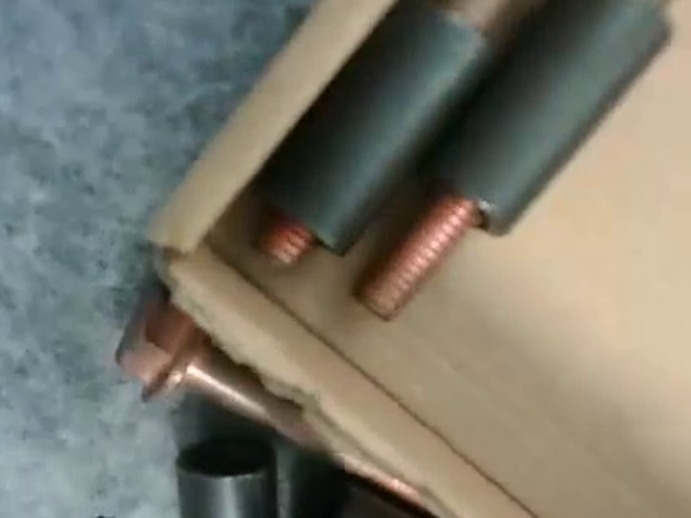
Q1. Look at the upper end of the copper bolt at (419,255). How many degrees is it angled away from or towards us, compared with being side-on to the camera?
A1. 2° towards us

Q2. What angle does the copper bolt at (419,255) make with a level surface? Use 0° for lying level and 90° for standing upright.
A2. 8°

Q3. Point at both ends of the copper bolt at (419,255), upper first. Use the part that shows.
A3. (469,197) and (372,310)

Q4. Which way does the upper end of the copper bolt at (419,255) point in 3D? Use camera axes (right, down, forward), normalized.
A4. (0.62, -0.78, -0.09)

